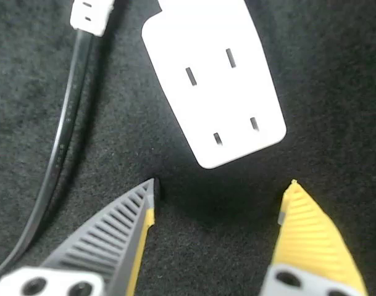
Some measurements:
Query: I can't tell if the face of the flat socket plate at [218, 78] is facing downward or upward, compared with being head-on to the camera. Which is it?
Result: down
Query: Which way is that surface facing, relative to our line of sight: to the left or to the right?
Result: right
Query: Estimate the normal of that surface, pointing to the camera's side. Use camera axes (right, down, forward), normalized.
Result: (0.08, 0.39, -0.92)
